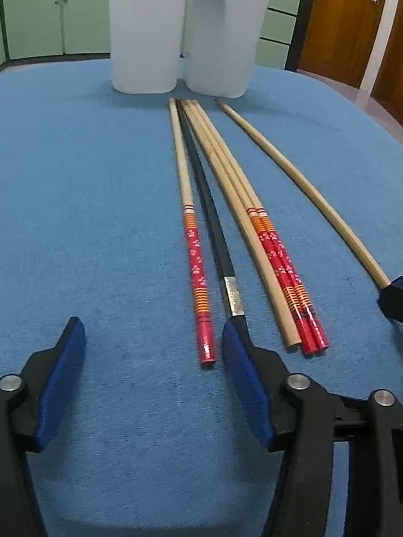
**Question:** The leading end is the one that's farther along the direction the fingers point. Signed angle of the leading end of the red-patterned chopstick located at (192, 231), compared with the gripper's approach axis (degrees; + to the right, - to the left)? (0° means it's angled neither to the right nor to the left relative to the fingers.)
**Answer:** -1

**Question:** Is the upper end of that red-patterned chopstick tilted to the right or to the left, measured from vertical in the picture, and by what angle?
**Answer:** 8° to the left

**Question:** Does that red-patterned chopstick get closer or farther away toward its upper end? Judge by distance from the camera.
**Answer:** Farther away

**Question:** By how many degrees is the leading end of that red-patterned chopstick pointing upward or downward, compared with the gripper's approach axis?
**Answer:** 35° upward

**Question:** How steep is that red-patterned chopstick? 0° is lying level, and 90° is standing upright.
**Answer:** 0°

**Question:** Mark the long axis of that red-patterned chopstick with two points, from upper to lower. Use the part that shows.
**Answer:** (170, 98) and (208, 365)

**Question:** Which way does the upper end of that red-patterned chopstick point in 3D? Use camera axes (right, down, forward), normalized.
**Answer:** (-0.12, -0.82, 0.56)

